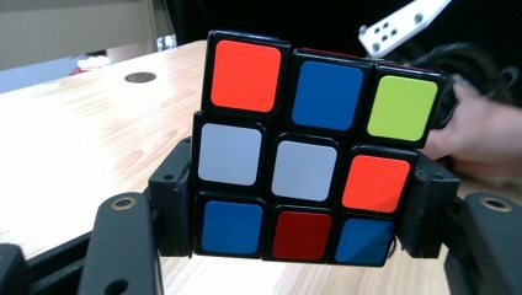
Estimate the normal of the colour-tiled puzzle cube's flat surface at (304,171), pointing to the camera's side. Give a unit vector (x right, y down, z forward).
(0.00, 0.24, -0.97)
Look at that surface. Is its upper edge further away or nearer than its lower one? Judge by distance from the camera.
nearer
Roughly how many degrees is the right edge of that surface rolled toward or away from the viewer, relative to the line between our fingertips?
0°
